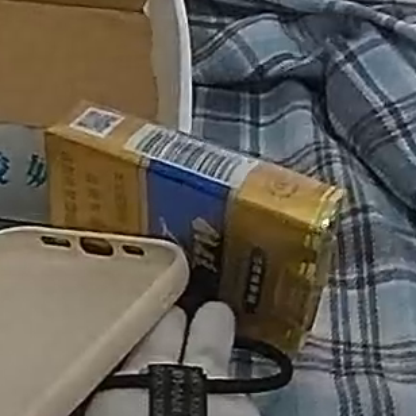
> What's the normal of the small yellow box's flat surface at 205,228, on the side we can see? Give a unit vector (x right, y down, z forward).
[-0.44, 0.52, -0.73]
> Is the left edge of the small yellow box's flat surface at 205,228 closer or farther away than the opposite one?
farther away
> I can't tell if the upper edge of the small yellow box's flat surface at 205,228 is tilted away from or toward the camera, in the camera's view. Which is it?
toward
